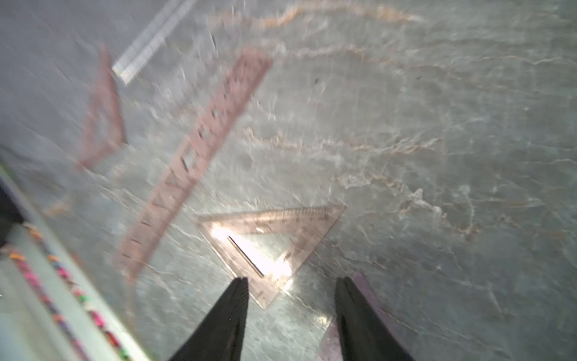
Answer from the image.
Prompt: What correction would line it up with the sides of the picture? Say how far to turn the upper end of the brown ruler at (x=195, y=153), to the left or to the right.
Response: Turn it 32° to the left

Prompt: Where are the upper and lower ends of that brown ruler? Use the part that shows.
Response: (x=261, y=49) and (x=117, y=276)

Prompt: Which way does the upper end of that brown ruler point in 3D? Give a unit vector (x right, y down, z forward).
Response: x=0.57, y=-0.82, z=-0.04

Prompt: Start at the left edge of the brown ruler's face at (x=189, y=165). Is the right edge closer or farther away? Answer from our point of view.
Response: Closer

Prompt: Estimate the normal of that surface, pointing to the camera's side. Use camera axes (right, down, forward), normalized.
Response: x=-0.24, y=-0.12, z=-0.96

